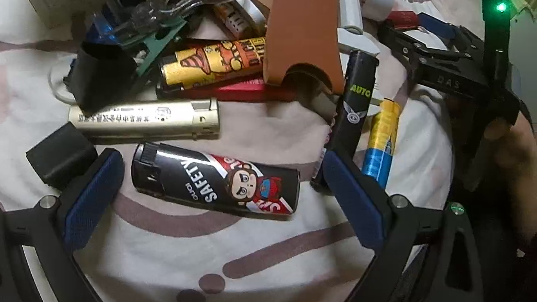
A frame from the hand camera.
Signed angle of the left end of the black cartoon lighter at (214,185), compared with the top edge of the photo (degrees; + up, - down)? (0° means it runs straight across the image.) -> 12
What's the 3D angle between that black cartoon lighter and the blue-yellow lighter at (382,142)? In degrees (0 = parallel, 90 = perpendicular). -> 72 degrees.
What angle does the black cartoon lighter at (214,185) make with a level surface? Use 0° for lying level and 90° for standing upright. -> 1 degree.
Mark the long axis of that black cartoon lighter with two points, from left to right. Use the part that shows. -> (131,163) and (298,198)
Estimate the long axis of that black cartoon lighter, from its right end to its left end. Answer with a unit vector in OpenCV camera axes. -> (-0.94, -0.19, -0.27)
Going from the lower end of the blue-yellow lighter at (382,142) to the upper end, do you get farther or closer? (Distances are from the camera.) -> Farther.
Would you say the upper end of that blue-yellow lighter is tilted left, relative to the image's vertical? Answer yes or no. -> No.
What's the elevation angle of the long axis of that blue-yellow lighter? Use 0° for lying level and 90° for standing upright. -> 4 degrees.
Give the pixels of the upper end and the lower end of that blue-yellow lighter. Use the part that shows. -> (389,98) and (370,185)
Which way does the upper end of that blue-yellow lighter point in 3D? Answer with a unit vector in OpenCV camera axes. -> (0.42, -0.86, 0.30)
